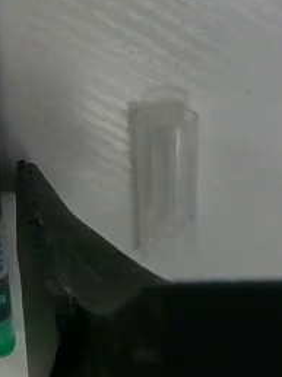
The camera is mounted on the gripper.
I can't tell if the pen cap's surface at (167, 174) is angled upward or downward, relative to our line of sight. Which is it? Downward.
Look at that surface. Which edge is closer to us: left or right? The left edge.
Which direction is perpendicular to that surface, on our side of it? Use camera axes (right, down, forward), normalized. (0.21, 0.54, -0.81)
